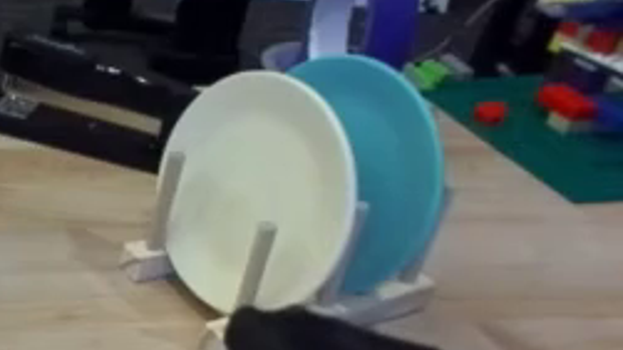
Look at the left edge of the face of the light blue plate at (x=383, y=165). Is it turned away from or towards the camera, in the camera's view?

away

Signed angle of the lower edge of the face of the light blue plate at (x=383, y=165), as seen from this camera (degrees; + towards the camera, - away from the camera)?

1

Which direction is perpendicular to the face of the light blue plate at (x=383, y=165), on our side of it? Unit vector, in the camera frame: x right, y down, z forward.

[-0.62, -0.01, -0.79]

